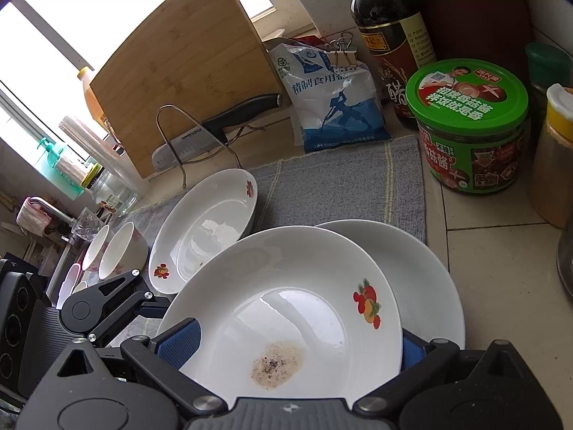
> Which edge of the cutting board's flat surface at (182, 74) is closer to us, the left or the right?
Right.
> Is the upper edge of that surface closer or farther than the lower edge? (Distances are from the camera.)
Closer.
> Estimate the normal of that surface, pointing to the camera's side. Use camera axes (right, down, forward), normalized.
(-0.31, 0.56, -0.77)
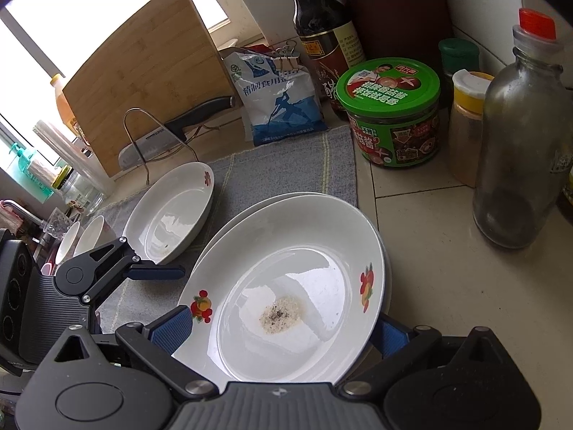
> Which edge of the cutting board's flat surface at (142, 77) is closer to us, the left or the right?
Right.
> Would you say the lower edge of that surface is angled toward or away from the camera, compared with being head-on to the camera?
Away.
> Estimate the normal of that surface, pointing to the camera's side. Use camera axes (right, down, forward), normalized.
(-0.16, 0.57, -0.81)
